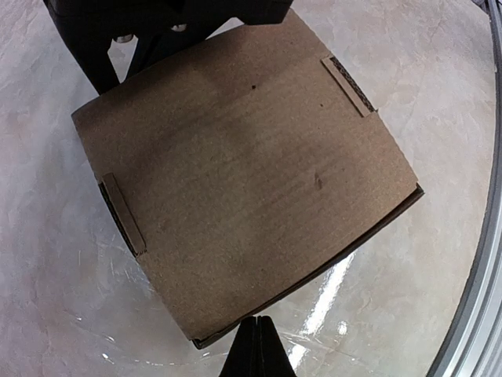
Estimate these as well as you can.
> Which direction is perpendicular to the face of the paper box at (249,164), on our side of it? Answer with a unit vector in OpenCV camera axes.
x=0.05, y=-0.11, z=-0.99
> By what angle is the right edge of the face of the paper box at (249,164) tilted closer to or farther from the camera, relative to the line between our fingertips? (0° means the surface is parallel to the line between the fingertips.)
farther by 4 degrees
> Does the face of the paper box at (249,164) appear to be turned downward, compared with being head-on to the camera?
no
